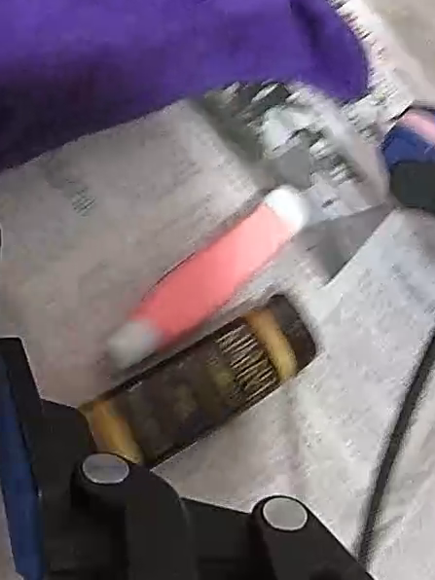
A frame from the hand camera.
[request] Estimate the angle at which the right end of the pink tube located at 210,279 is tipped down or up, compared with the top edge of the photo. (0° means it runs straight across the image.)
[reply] up by 39 degrees
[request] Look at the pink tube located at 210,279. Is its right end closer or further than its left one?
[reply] further
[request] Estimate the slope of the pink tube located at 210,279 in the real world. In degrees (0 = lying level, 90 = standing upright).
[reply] 1 degree
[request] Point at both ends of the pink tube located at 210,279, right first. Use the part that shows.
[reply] 305,198 and 110,356
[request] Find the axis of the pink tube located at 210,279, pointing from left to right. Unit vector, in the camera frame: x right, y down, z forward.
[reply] x=0.61, y=-0.48, z=0.63
